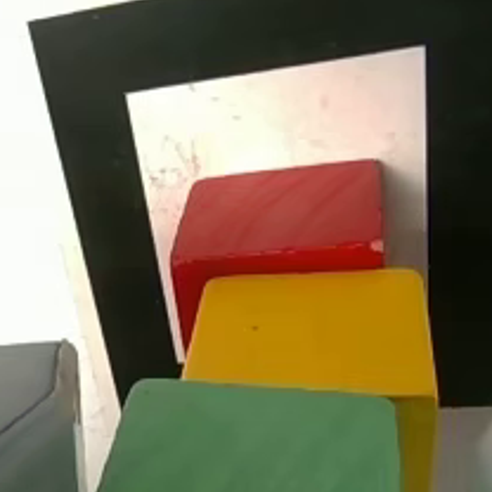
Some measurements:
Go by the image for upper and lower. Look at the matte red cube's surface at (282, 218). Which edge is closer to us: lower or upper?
lower
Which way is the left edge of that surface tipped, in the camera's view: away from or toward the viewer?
away
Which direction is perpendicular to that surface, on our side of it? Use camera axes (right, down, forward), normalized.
x=-0.14, y=-0.87, z=-0.47
